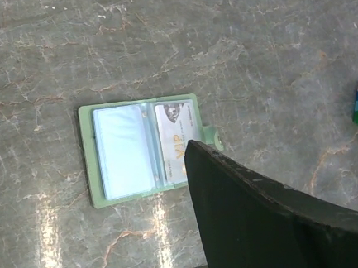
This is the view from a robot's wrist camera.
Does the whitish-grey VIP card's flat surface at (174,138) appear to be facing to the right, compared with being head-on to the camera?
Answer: yes
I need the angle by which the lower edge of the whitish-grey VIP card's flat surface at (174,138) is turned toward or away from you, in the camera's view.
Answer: toward me by 8 deg
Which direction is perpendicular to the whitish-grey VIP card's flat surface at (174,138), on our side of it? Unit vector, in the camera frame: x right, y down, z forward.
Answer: x=0.64, y=-0.11, z=-0.76
